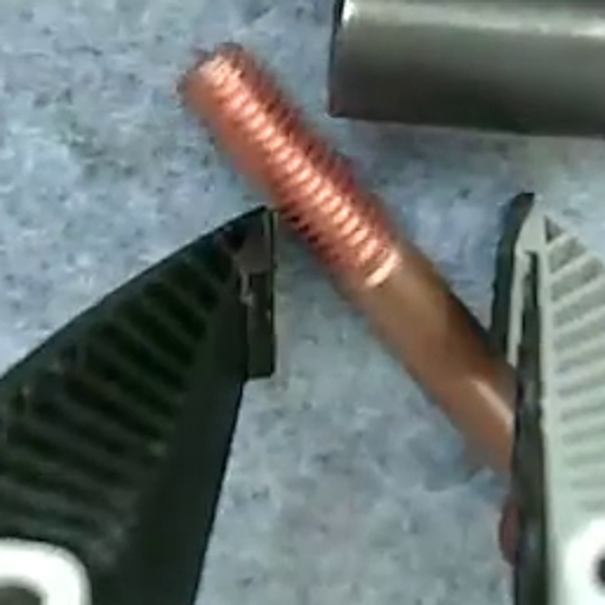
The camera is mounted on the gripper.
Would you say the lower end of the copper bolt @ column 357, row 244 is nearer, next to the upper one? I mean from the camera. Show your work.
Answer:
Ends: lower column 530, row 449; upper column 197, row 56
Axis, upper to lower (right, down, forward): x=0.63, y=0.71, z=0.32
Result: Nope.
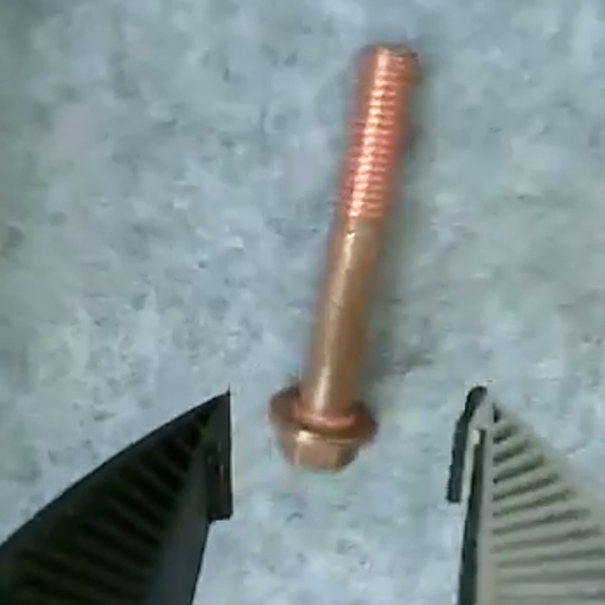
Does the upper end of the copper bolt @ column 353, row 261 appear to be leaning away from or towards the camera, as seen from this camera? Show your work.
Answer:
Ends: upper column 395, row 45; lower column 313, row 469
Axis, lower to upper (right, down, forward): x=0.15, y=-0.89, z=-0.43
Result: Towards.
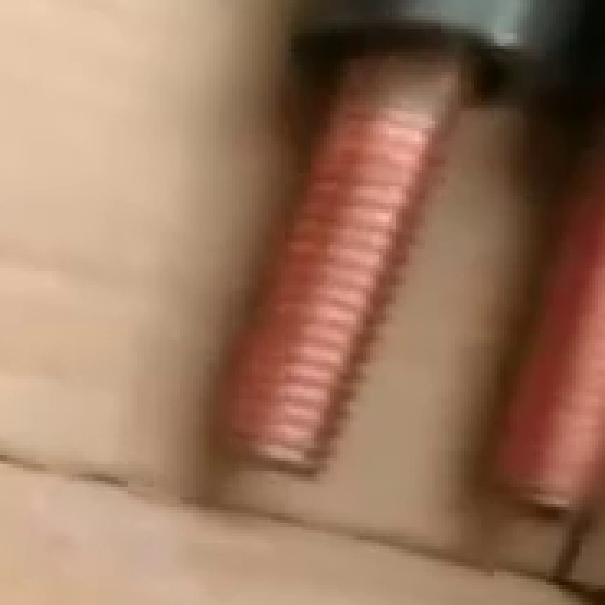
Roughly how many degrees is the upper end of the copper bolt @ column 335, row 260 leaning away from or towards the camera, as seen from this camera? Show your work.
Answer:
Ends: upper column 421, row 43; lower column 255, row 461
Axis, lower to upper (right, down, forward): x=0.31, y=-0.94, z=0.10
Result: Away by 7°.
